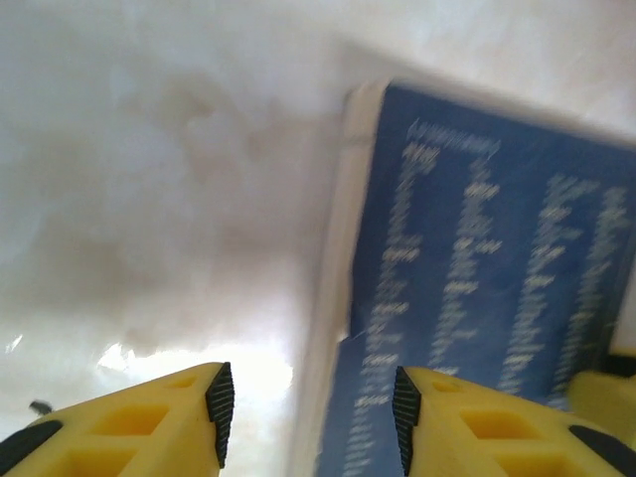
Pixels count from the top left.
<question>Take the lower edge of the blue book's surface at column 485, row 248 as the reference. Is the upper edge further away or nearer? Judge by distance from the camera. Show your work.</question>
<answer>Normal (right, down, forward): [0.31, 0.19, -0.93]
Result: Nearer</answer>
